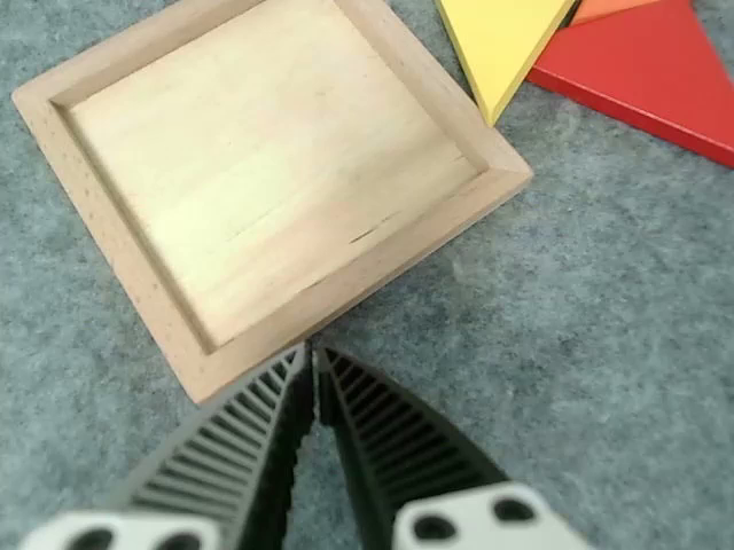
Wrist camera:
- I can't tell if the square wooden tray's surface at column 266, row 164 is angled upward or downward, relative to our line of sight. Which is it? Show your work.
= Normal (right, down, forward): [-0.01, -0.26, -0.97]
Result: up
